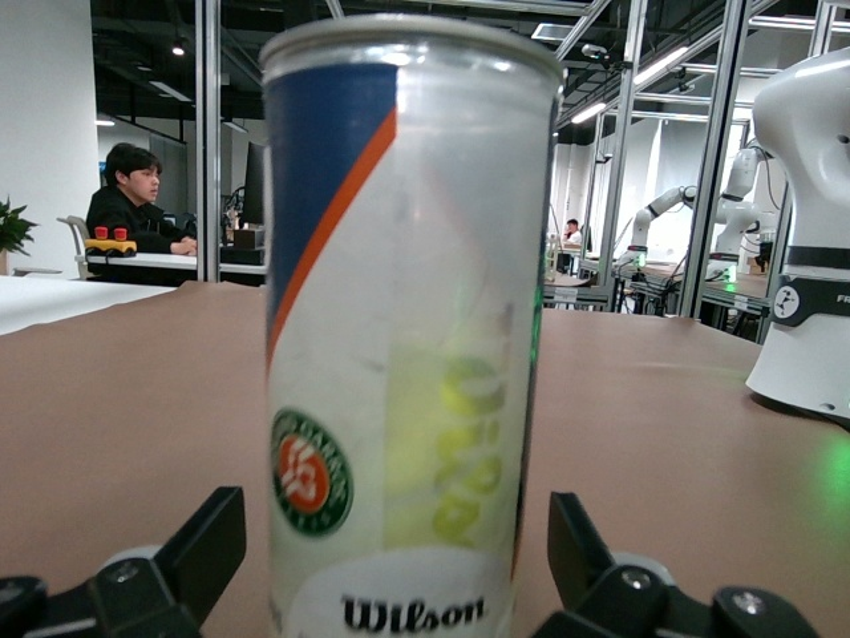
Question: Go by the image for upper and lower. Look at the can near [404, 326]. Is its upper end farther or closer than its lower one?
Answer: Closer

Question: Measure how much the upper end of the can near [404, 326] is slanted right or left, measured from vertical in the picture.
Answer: 3 degrees right

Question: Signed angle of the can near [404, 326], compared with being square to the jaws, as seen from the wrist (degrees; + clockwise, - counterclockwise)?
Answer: 4

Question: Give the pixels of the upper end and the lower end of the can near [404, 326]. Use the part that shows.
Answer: [420, 16] and [389, 637]

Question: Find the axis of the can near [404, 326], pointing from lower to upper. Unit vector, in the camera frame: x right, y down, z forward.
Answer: (0.06, -0.98, -0.21)

